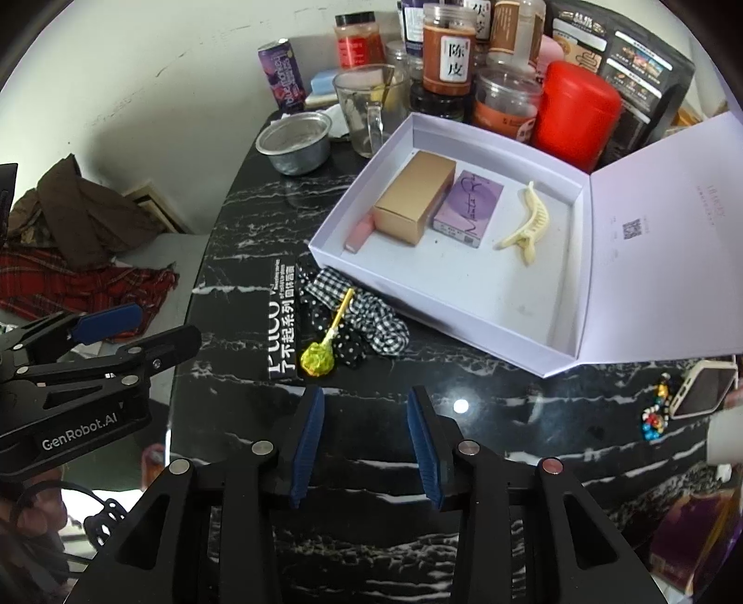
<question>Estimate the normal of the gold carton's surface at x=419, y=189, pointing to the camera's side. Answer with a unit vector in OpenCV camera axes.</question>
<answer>[-0.11, -0.40, -0.91]</answer>
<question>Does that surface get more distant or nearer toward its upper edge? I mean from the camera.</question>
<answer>more distant</answer>
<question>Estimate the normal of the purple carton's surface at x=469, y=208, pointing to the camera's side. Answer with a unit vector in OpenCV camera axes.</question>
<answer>[-0.09, -0.38, -0.92]</answer>
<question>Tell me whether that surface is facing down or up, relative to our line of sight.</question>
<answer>up</answer>
